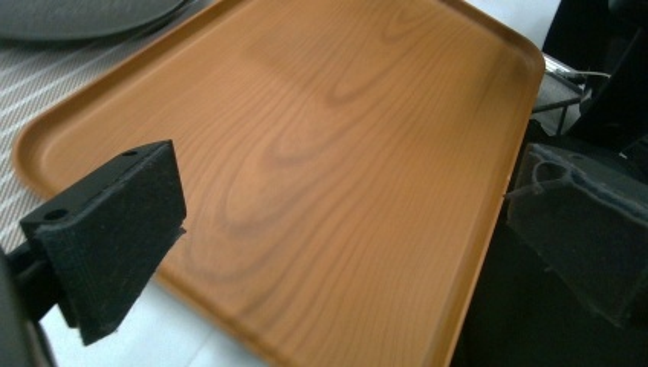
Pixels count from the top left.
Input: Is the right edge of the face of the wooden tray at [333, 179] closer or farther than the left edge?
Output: Farther.
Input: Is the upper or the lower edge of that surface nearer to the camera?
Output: The lower edge.
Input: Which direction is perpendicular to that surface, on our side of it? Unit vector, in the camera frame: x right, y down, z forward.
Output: (0.22, -0.45, -0.86)
